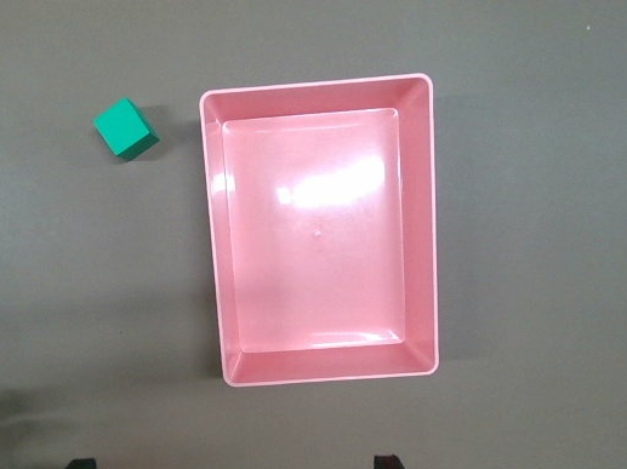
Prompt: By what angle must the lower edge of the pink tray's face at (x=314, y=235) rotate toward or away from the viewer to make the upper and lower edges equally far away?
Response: Turn it toward the viewer by 2°.

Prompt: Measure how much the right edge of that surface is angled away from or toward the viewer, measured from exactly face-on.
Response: Away by 4°.

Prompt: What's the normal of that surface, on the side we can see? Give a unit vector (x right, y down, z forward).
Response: x=0.06, y=0.04, z=-1.00

